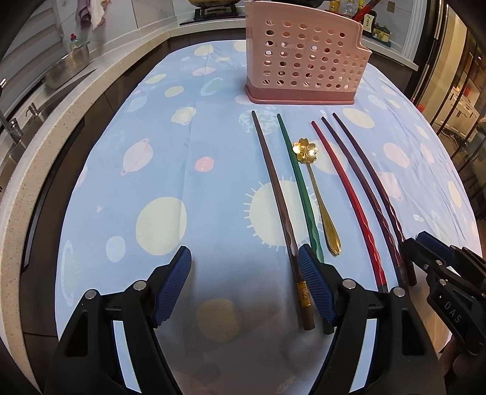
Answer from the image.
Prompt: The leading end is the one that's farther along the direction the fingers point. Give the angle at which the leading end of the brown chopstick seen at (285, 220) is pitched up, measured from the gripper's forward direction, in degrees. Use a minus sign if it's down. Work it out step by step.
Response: Ends: upper (252, 111); lower (308, 330)
Axis, lower to upper (right, down, forward): (-0.15, -0.86, 0.48)
Fingers: (-0.01, -0.27, 0.96)
Result: 45

